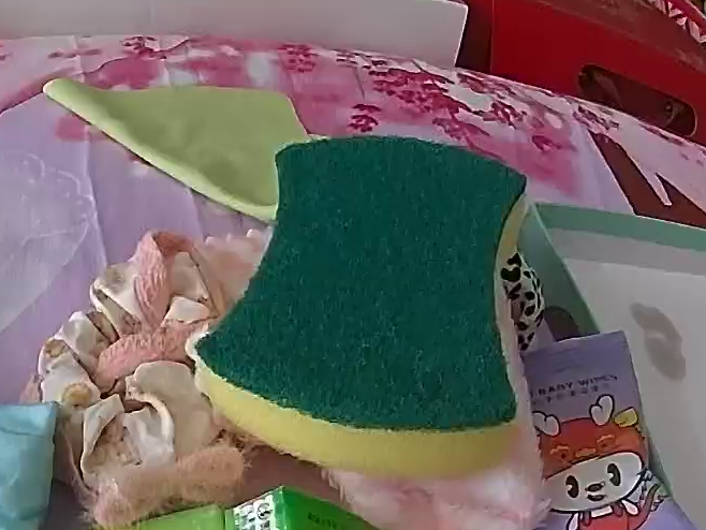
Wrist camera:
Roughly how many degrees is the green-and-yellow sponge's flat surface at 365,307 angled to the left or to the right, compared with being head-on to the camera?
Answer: 2 degrees left
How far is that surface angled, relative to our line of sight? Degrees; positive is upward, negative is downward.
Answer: 38
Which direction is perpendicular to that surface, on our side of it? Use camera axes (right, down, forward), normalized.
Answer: [-0.06, -0.67, -0.74]
